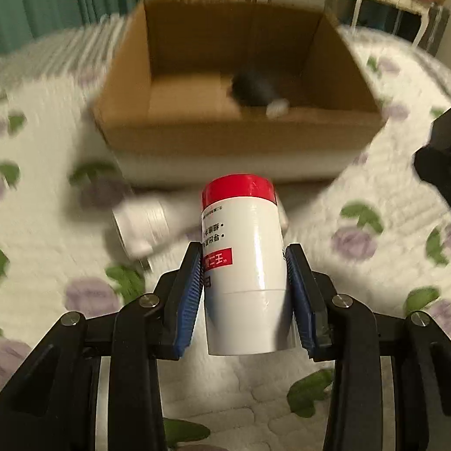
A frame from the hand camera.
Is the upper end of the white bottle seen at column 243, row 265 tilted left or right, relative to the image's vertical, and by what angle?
2° left.
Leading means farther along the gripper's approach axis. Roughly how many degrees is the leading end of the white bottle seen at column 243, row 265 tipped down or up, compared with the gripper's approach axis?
44° up.
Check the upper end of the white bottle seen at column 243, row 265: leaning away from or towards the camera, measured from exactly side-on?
Away from the camera.
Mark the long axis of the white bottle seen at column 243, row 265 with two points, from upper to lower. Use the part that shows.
column 240, row 174 and column 246, row 355
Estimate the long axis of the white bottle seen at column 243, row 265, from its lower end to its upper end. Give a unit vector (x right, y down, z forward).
(0.00, -0.93, 0.37)
